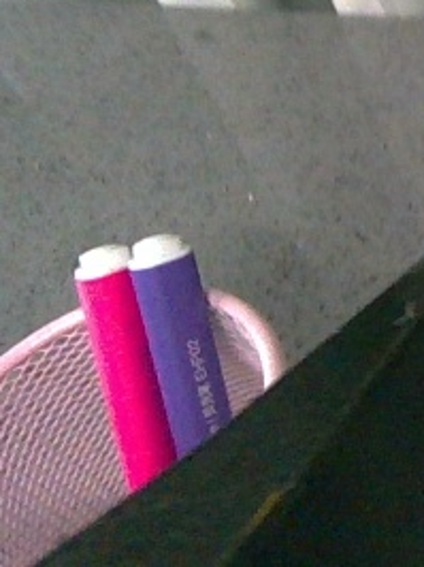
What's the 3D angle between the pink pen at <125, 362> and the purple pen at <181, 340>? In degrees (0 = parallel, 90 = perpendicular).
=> 2 degrees
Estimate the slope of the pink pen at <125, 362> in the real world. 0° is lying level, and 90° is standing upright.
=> 56 degrees
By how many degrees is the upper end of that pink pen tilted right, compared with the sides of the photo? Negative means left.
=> -14
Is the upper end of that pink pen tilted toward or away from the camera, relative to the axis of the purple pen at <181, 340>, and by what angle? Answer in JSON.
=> {"direction": "toward", "degrees": 2}
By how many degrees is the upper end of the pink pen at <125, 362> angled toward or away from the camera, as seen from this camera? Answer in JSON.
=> {"direction": "toward", "degrees": 16}
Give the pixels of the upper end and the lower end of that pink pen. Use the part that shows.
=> <96, 248> and <155, 481>
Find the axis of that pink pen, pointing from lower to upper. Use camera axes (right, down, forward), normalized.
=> x=-0.26, y=-0.94, z=-0.22
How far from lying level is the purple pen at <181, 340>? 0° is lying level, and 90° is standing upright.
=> 54 degrees
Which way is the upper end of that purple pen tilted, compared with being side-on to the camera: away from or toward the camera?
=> toward
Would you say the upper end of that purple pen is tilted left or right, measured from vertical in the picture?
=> left
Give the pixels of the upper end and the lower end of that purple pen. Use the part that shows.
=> <156, 236> and <206, 447>
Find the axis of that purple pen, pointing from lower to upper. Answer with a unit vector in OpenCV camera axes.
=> x=-0.25, y=-0.95, z=-0.18
